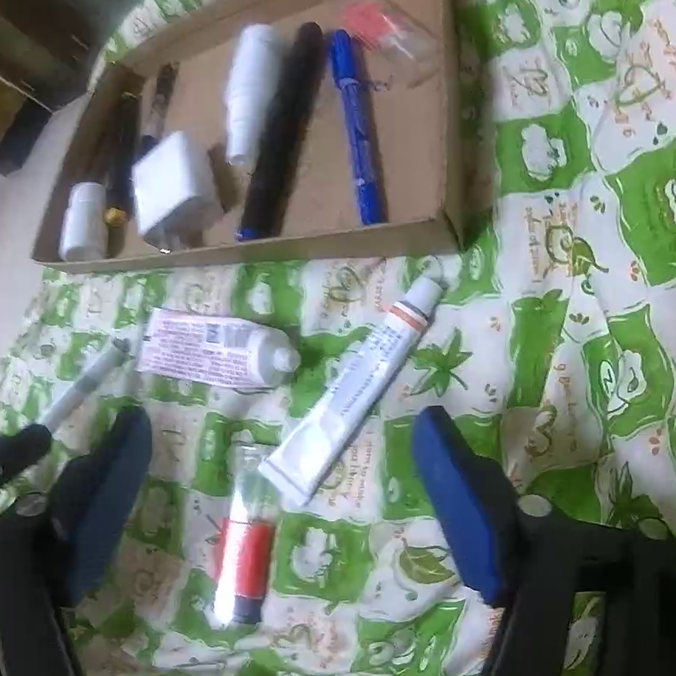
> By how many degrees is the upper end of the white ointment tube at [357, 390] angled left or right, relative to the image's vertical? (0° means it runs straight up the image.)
right by 36°
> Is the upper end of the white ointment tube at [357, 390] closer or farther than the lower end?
closer
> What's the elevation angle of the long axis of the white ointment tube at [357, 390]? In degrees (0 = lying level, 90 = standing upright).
1°
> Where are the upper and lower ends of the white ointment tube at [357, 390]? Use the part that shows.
[433, 280] and [275, 495]
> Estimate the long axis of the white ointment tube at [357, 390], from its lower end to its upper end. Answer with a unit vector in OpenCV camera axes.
[0.57, -0.81, -0.09]
